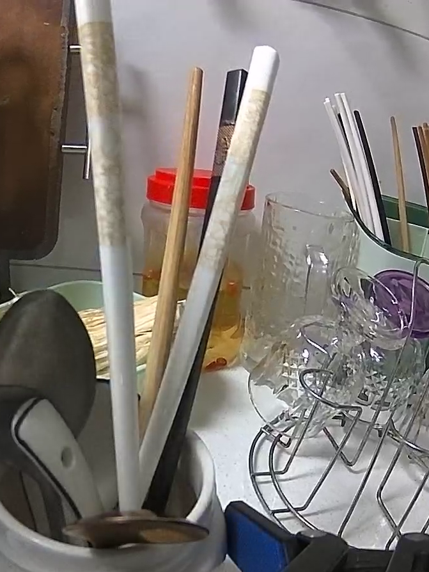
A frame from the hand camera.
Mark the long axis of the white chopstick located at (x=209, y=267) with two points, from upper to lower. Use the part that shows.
(x=265, y=45) and (x=140, y=489)
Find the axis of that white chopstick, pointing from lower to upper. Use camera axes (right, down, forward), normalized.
x=0.29, y=-0.96, z=0.06
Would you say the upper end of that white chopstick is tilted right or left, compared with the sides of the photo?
Right.
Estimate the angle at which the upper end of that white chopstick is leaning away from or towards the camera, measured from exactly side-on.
7 degrees away.
